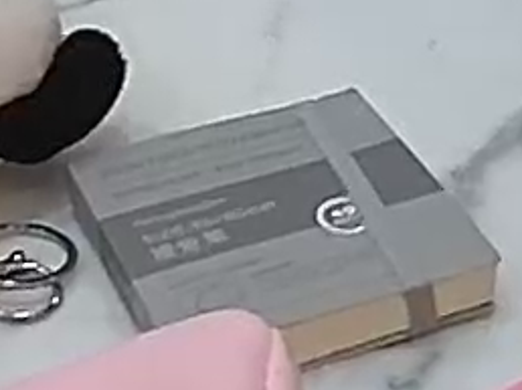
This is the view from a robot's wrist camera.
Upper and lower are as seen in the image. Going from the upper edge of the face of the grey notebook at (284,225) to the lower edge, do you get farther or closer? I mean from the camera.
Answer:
Closer
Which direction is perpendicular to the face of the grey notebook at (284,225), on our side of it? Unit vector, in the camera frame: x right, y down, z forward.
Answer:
x=-0.03, y=-0.79, z=-0.61
